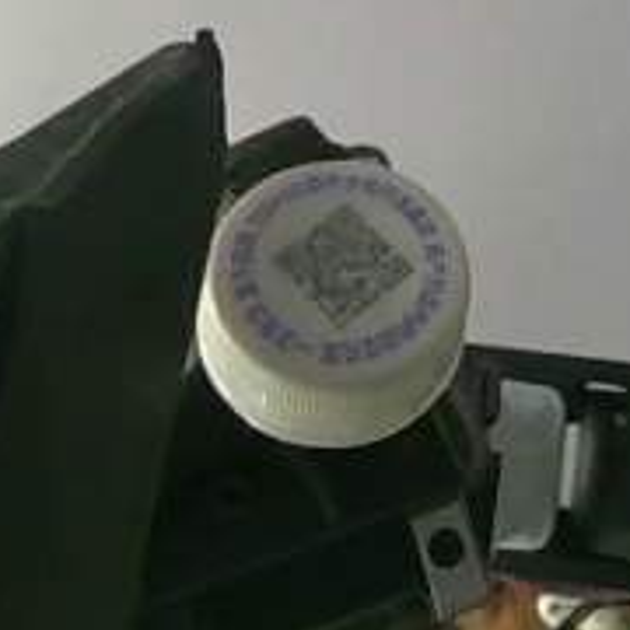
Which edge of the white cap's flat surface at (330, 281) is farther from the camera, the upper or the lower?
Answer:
the upper edge
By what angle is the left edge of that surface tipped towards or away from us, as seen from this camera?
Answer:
3 deg towards us
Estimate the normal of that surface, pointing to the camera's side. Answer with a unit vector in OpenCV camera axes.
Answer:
(0.04, -0.46, -0.89)
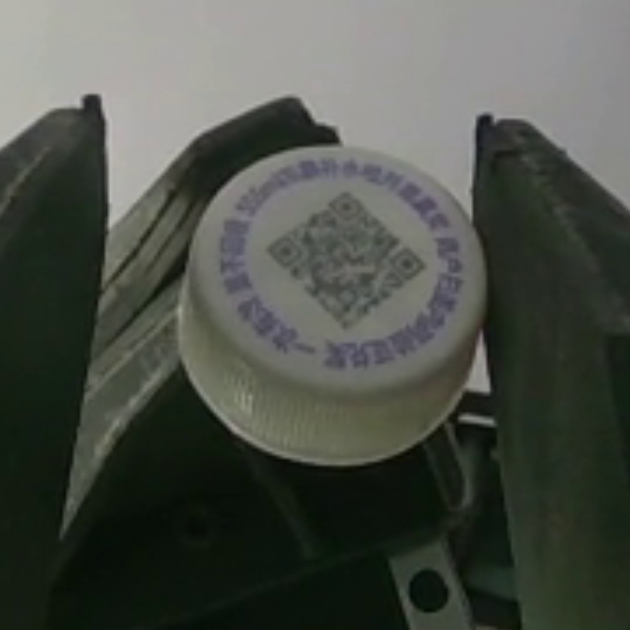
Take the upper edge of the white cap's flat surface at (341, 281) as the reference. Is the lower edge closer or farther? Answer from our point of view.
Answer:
closer
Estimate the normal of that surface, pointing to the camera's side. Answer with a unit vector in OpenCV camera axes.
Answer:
(-0.03, -0.50, -0.86)
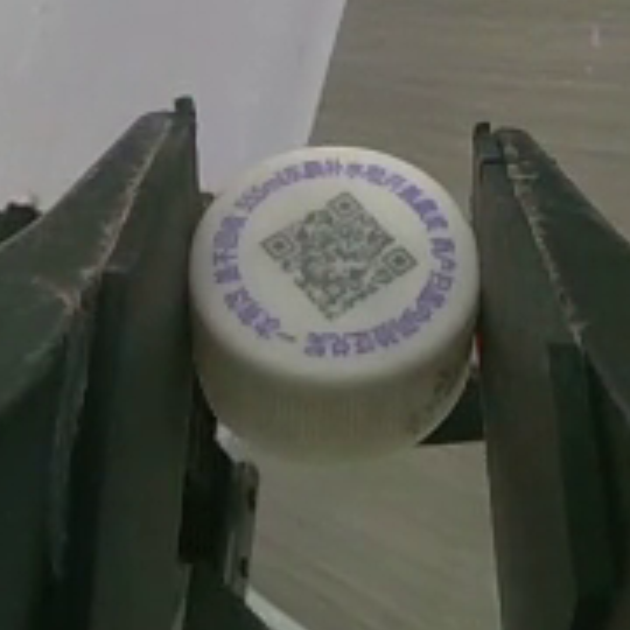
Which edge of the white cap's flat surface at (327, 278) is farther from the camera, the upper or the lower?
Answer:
the upper edge
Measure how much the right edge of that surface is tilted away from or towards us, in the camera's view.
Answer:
2 deg away from us
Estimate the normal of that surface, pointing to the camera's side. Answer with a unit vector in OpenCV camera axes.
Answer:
(0.02, -0.59, -0.81)
